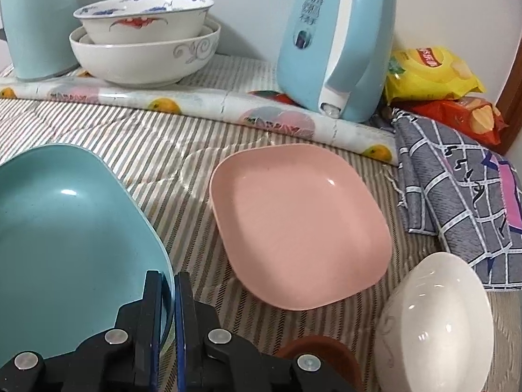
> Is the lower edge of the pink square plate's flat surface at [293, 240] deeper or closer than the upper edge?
Closer
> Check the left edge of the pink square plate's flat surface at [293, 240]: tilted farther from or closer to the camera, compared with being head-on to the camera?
Closer
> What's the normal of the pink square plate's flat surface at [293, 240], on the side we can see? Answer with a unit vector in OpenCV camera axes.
x=0.21, y=-0.60, z=-0.77
